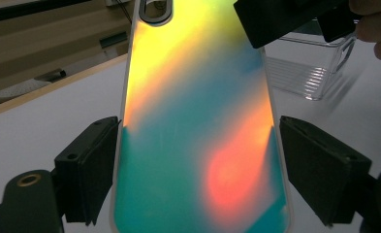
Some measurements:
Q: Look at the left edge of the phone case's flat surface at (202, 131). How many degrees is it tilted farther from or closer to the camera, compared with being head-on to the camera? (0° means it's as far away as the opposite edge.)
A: Closer by 5°
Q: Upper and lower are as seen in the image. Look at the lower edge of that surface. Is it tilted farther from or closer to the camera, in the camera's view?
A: Closer
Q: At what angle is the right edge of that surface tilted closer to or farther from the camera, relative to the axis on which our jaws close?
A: Closer by 2°
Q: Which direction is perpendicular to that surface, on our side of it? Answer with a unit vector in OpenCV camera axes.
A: (0.02, -0.34, -0.94)
